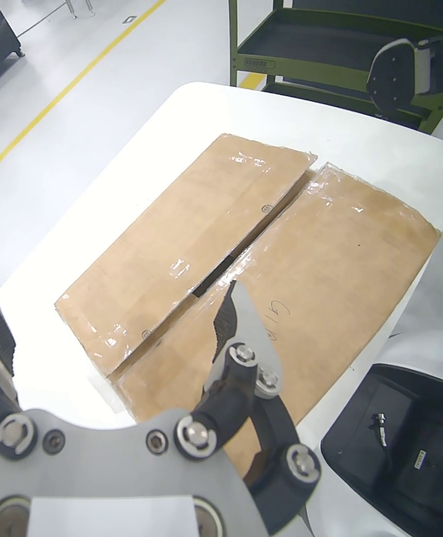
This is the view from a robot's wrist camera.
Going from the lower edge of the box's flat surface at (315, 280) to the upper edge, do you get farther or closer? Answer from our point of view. farther
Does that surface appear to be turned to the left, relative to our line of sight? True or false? false
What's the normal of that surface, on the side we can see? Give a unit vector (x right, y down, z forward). [0.07, -0.37, -0.93]
